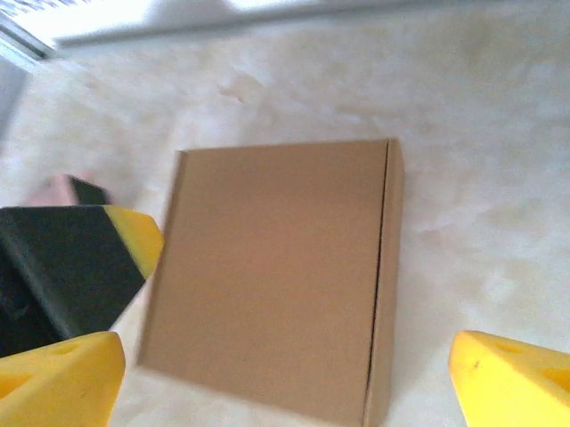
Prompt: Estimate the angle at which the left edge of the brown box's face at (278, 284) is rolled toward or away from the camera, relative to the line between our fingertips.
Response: 24° away from the camera.

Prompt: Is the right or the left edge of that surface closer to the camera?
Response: The right edge.

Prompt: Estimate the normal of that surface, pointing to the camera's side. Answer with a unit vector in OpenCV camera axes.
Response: [-0.40, -0.26, -0.88]

